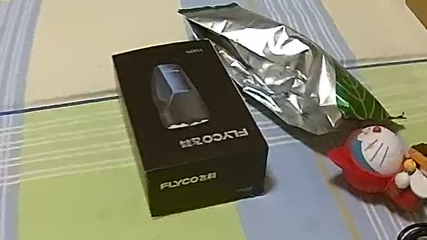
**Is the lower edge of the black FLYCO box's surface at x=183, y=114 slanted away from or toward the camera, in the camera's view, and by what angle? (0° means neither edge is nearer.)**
47 degrees toward the camera

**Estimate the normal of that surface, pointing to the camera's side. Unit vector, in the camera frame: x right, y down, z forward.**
[0.04, -0.72, -0.69]

